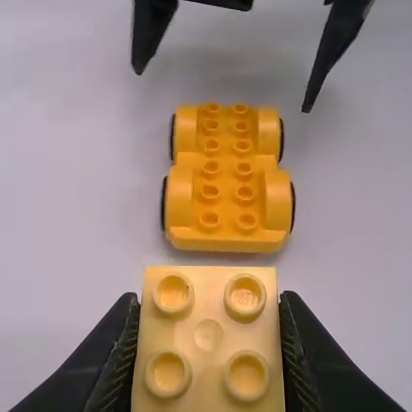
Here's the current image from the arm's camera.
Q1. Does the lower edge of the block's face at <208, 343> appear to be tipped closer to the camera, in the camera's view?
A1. yes

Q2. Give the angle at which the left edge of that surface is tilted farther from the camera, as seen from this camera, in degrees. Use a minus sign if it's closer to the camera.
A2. 1

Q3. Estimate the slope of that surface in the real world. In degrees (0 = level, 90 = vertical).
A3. 11°

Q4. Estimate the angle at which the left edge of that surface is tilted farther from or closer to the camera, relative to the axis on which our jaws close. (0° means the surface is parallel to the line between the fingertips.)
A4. 2° farther

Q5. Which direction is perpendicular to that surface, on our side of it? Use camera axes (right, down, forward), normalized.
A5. x=-0.02, y=-0.48, z=-0.88

